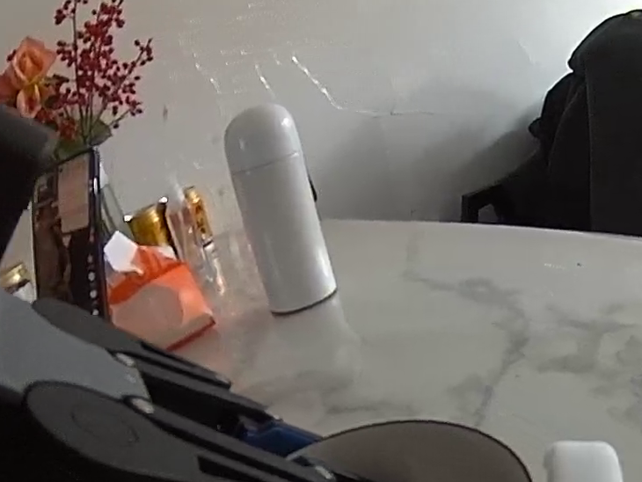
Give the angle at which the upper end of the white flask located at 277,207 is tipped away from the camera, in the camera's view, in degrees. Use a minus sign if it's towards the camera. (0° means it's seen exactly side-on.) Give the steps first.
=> Ends: upper 252,107; lower 306,307
Axis, lower to upper (right, down, forward): [-0.28, -0.94, -0.20]
Result: -8
